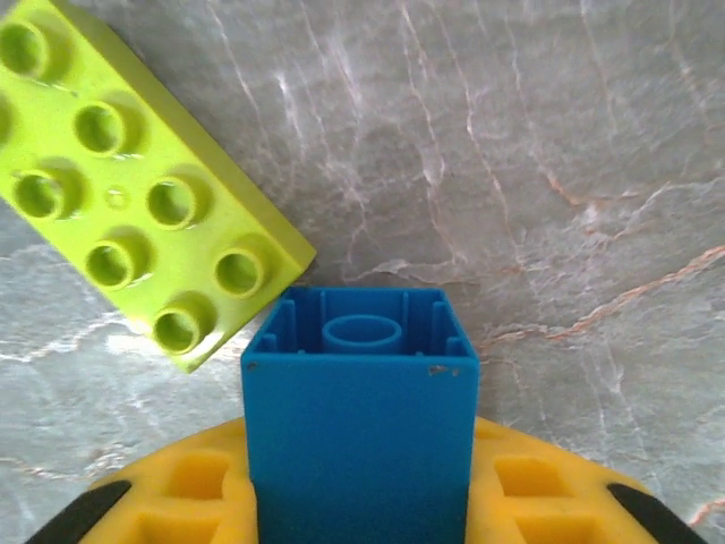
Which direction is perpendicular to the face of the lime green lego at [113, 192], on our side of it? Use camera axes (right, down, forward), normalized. [0.02, 0.26, -0.97]
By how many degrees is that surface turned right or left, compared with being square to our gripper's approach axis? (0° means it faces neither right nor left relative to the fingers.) Right by 2 degrees.
